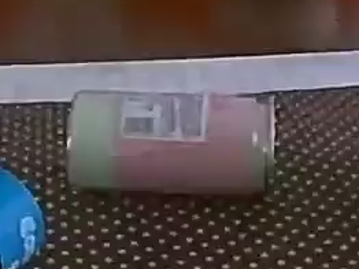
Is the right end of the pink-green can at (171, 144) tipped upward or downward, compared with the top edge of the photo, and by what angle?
1 degree downward
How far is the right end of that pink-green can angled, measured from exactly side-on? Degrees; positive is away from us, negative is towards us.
-2
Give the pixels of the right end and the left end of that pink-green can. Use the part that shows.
(275, 145) and (67, 142)
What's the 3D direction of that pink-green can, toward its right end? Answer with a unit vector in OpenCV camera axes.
x=1.00, y=0.02, z=-0.02
